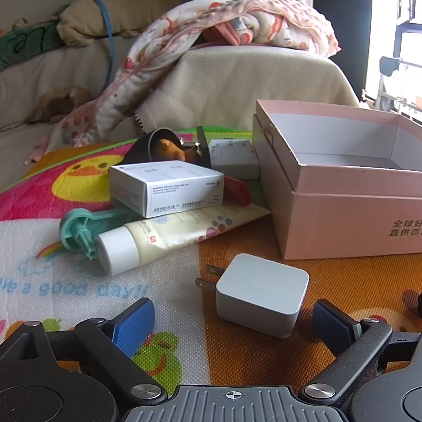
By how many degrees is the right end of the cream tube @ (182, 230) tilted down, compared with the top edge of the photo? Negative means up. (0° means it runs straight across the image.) -17
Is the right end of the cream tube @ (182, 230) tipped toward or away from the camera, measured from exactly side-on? Away.
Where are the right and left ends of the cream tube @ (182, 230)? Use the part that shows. (267, 204) and (98, 257)
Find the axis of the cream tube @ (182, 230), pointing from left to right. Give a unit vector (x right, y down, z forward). [0.82, -0.23, 0.53]
